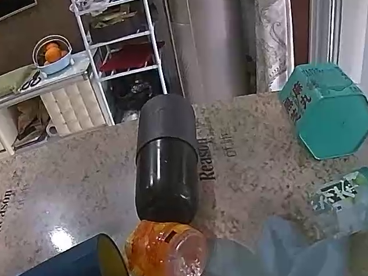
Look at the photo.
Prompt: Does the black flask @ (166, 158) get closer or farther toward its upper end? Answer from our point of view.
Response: farther

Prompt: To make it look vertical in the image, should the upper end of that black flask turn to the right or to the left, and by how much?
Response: 0°

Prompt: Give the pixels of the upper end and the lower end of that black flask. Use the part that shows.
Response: (167, 94) and (168, 224)

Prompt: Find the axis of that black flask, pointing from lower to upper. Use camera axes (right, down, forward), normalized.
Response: (-0.04, -0.70, 0.71)

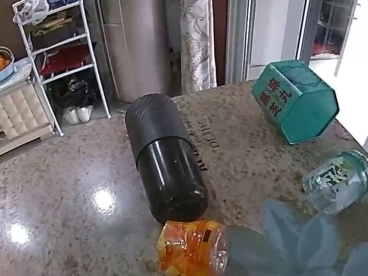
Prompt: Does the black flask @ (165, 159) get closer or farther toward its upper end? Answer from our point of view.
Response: farther

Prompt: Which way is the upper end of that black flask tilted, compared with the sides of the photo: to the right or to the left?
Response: left

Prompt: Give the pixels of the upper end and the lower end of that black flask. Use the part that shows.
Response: (145, 95) and (187, 222)

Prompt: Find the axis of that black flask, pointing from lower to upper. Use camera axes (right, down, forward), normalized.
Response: (-0.28, -0.73, 0.62)

